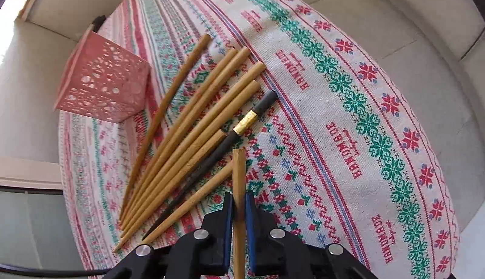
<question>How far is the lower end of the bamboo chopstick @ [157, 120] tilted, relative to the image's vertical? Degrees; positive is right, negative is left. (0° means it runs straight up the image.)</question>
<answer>-26</answer>
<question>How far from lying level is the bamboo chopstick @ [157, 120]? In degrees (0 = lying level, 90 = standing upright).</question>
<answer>3°</answer>
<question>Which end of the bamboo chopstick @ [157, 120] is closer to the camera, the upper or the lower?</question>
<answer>the upper end</answer>
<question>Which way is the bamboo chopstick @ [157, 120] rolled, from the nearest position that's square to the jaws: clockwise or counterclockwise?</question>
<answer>clockwise</answer>
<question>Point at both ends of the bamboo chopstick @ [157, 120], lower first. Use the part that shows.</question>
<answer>[121, 212] and [208, 34]</answer>
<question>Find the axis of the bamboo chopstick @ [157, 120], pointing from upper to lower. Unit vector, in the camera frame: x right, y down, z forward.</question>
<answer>(-0.54, 0.83, 0.14)</answer>
